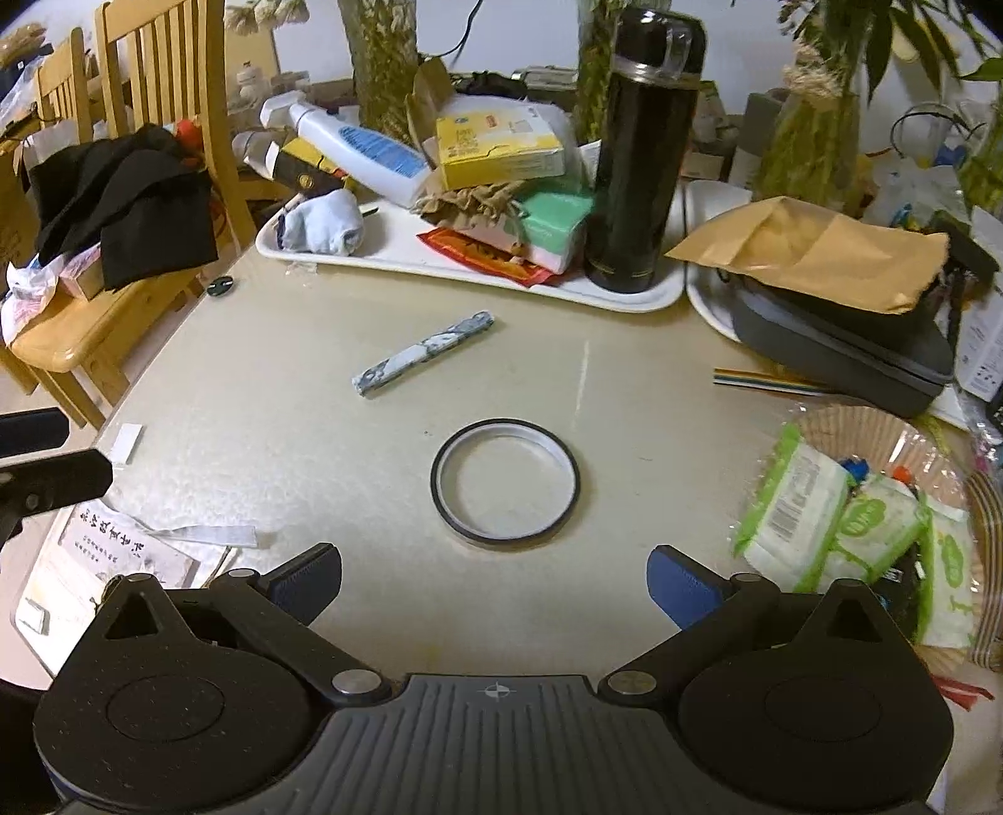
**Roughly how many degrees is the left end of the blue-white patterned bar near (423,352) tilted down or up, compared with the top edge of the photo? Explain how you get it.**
Ends: left (355,389); right (493,316)
Result: down by 28°

